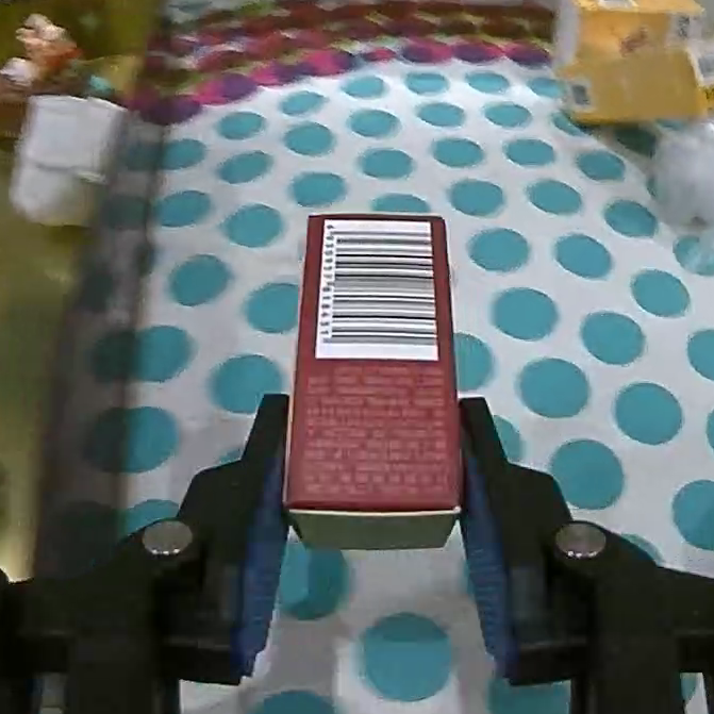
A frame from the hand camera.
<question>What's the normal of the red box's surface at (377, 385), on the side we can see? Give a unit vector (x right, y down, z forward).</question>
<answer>x=-0.04, y=-0.50, z=-0.86</answer>
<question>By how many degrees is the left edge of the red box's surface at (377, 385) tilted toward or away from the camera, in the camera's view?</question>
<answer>1° away</answer>
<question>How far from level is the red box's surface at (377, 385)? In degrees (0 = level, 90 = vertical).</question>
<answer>7°</answer>
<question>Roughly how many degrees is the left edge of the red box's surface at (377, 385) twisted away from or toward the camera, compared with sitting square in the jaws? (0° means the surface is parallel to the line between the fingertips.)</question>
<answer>2° away</answer>
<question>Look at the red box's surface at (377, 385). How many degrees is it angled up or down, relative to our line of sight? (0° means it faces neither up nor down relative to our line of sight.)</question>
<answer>28° up</answer>
